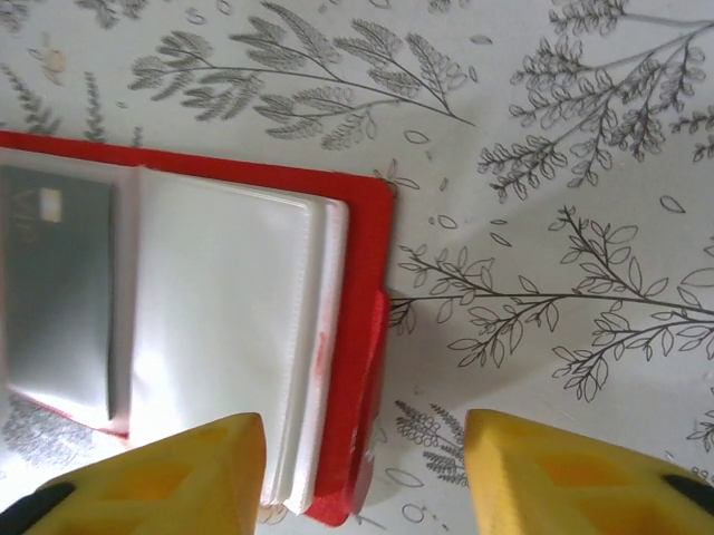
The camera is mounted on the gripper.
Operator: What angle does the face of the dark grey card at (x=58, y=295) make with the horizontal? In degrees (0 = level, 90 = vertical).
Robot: 1 degree
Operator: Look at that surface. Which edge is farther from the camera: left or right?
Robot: Left
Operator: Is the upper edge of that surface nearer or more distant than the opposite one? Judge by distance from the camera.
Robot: Nearer
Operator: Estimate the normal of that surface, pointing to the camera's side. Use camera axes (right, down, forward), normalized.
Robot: [-0.35, 0.14, -0.93]
